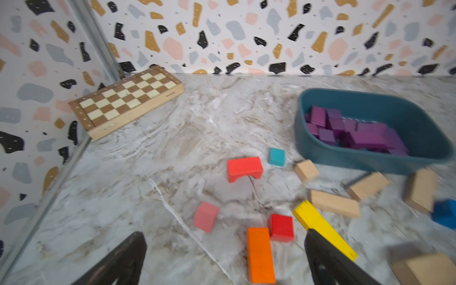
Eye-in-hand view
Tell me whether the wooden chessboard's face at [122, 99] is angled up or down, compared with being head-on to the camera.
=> Up.
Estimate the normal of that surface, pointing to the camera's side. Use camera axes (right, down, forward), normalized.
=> [0.00, -0.62, -0.78]
